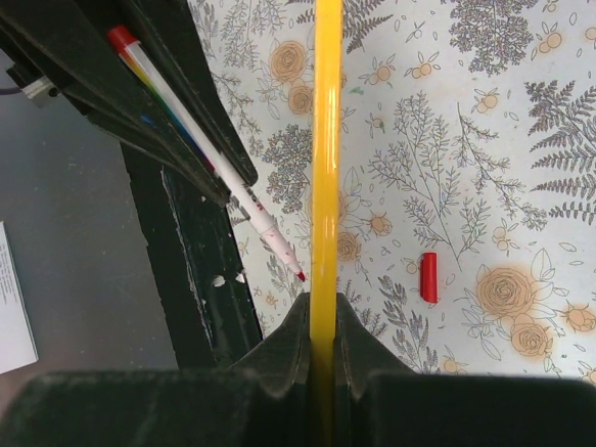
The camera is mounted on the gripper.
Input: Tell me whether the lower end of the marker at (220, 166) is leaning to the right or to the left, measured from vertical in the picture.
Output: right
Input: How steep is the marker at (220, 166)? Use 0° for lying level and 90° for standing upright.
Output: 37 degrees
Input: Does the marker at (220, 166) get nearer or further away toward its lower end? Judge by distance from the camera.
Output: further away
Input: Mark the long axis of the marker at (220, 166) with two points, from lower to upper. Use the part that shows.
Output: (306, 279) and (115, 27)
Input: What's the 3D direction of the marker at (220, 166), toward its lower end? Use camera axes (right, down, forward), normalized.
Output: x=0.53, y=0.75, z=0.40
